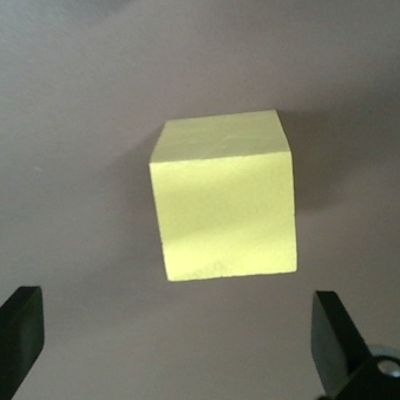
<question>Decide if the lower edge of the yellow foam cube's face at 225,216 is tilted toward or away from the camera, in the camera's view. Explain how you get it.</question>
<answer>Normal (right, down, forward): x=-0.02, y=0.44, z=-0.90
Result: Away from the camera.</answer>
